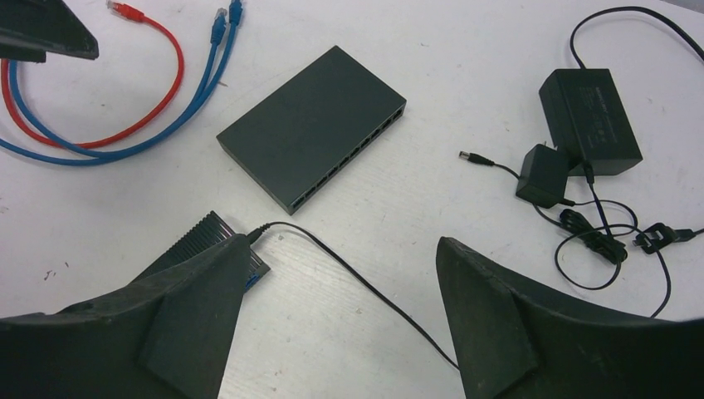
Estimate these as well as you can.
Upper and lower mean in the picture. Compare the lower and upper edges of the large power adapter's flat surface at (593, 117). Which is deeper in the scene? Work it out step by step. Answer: Normal (right, down, forward): (0.03, -0.37, -0.93)
Result: the upper edge
